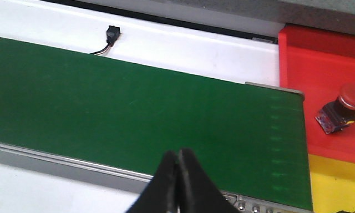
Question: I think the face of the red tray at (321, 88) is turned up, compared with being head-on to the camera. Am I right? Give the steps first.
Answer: Normal (right, down, forward): (0.07, -0.56, -0.82)
Result: Yes

